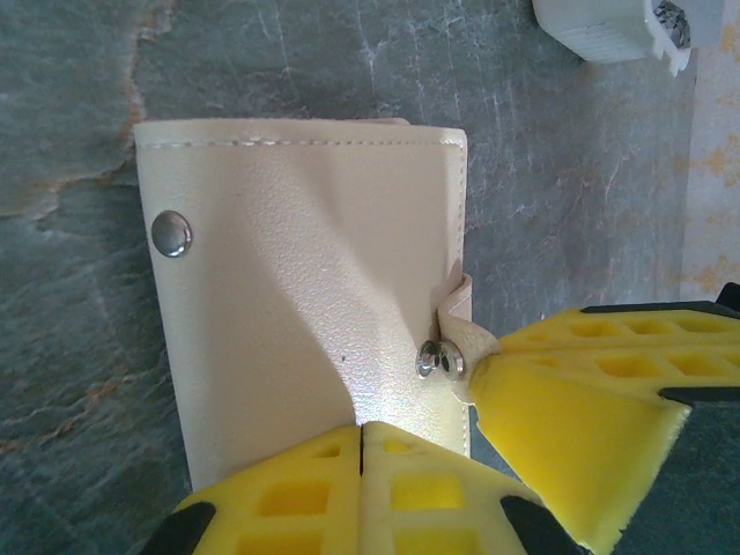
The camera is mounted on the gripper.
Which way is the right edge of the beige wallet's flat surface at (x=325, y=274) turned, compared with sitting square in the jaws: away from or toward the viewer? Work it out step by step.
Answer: Normal (right, down, forward): x=0.69, y=0.13, z=-0.71
Line between the fingertips: x=1.00, y=-0.02, z=-0.01
Result: Away.
